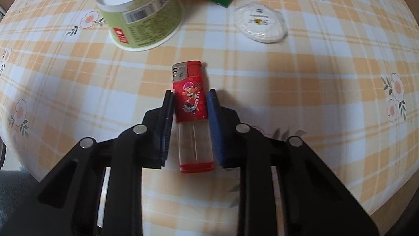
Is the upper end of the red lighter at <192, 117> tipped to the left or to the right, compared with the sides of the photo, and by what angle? left by 7 degrees
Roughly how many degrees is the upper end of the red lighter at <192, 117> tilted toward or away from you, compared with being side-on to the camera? away by 8 degrees
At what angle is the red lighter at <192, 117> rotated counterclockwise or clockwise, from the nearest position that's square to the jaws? CCW by 9 degrees
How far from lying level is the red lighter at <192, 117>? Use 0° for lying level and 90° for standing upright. 4 degrees
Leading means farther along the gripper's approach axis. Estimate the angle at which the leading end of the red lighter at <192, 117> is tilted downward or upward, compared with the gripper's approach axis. up by 47 degrees
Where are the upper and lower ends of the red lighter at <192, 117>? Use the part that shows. <185, 61> and <199, 172>
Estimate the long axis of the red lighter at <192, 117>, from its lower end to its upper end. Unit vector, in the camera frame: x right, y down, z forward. (-0.15, -0.98, 0.11)
